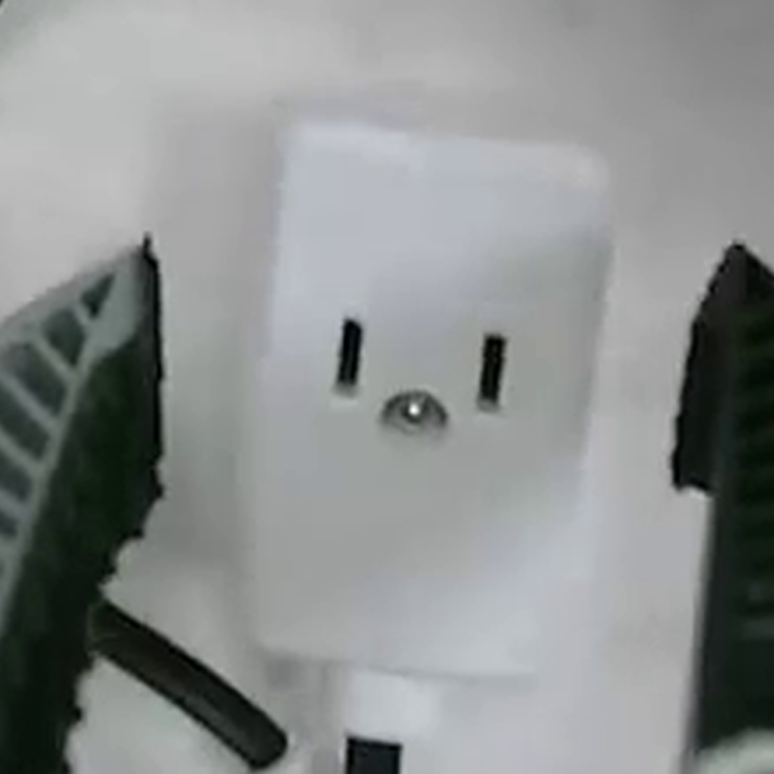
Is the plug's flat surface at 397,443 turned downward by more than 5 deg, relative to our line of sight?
Yes.
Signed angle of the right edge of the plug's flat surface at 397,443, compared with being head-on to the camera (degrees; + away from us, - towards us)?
2
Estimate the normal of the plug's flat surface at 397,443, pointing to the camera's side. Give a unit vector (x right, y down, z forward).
[0.02, 0.40, -0.92]
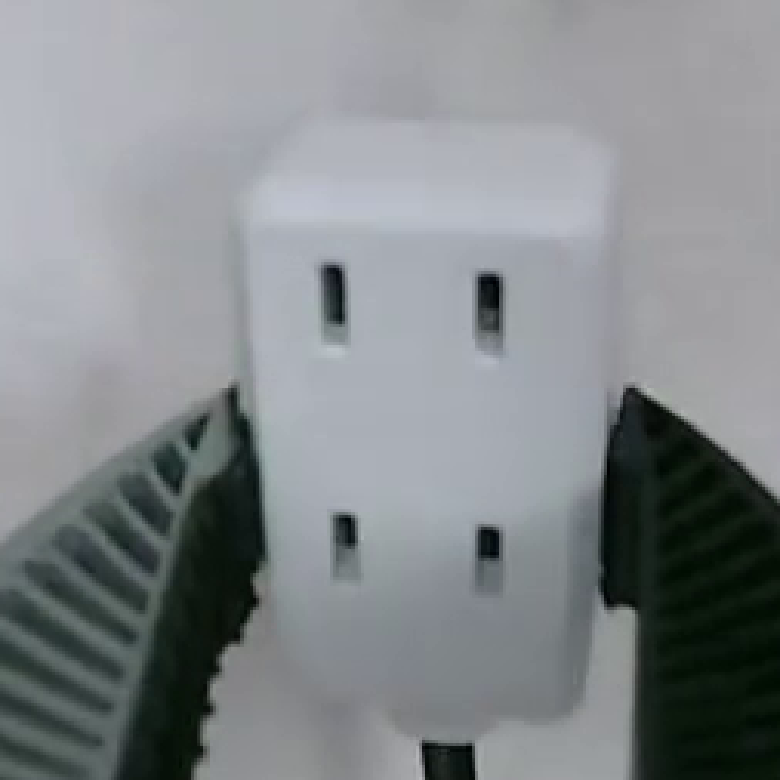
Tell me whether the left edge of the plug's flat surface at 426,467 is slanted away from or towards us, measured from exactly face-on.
Away.
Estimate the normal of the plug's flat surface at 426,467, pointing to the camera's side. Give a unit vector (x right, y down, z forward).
[-0.14, 0.50, -0.86]
